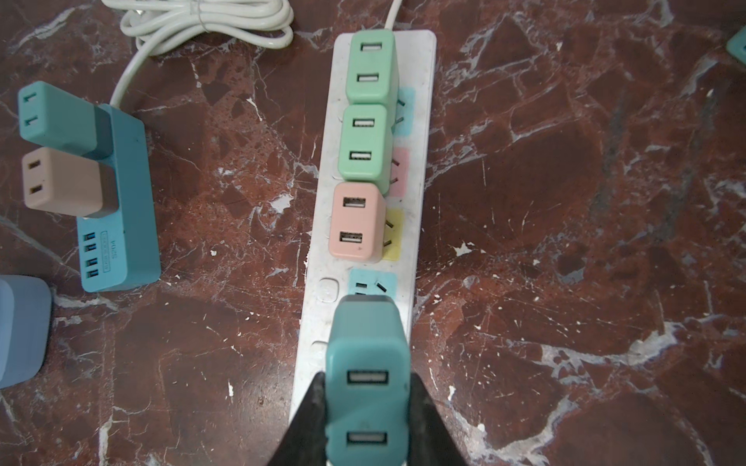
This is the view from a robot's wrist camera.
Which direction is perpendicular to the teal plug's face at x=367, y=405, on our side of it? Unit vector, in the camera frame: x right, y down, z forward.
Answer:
x=0.03, y=0.04, z=-1.00
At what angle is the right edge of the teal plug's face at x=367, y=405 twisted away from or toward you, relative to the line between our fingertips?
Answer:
1° toward me
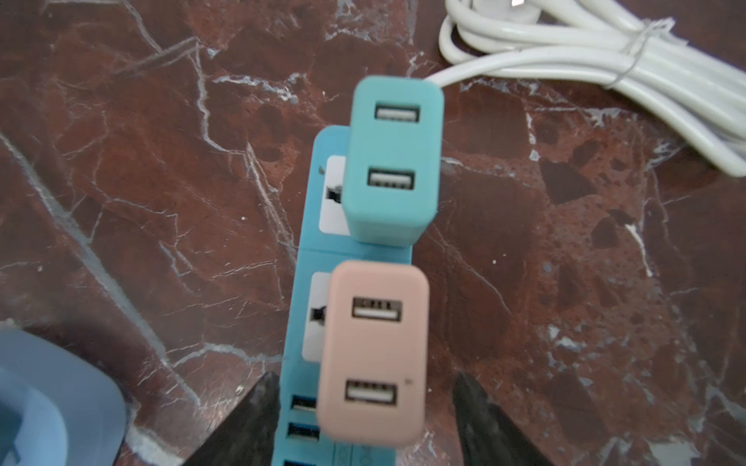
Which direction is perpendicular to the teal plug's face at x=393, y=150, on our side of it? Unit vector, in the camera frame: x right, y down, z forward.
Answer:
x=-0.02, y=-0.16, z=-0.99
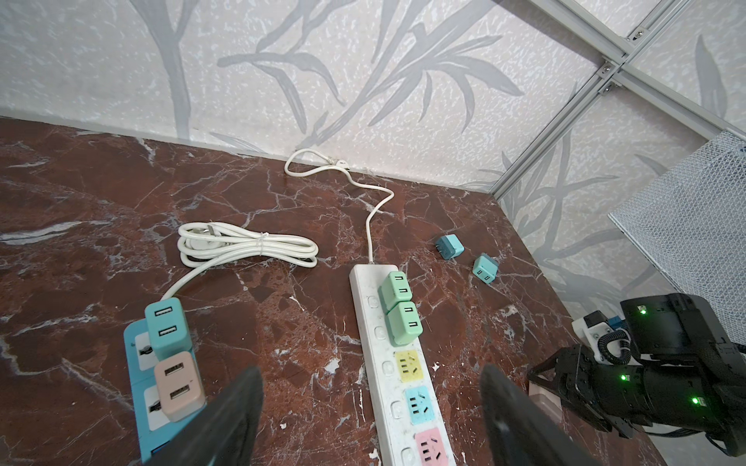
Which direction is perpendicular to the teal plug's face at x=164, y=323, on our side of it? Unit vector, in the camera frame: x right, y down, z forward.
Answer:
x=0.36, y=-0.60, z=-0.72
